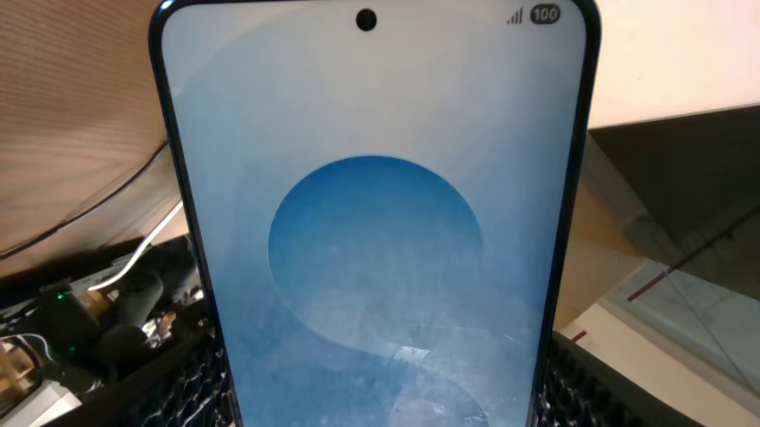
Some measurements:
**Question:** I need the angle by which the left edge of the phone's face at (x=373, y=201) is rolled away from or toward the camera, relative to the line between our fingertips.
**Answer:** away by 2 degrees

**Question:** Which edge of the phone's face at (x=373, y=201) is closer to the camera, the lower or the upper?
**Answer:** upper

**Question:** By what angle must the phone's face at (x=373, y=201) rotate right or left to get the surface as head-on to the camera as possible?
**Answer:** turn it right by 4 degrees

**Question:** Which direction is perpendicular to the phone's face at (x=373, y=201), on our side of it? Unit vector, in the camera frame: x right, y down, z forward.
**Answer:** (-0.05, 0.32, -0.95)

